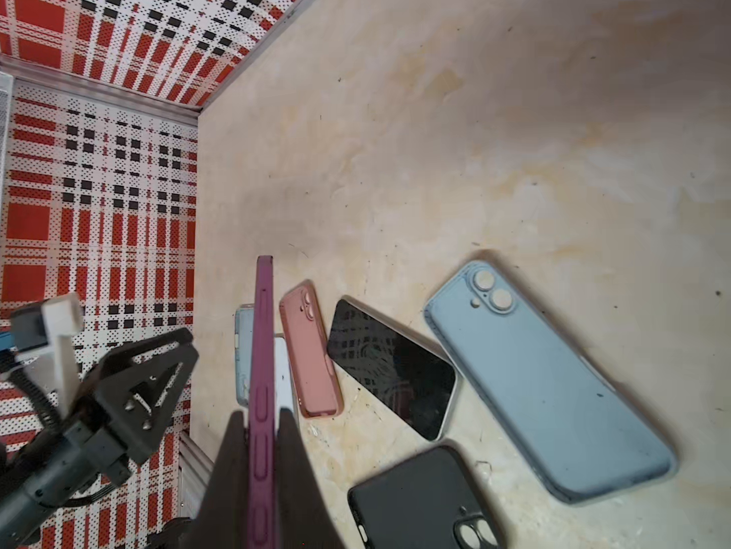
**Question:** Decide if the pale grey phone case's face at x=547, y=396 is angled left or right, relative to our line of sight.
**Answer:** left

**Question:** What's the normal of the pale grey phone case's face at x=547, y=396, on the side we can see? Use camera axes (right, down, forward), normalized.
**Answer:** (-0.65, 0.00, -0.76)

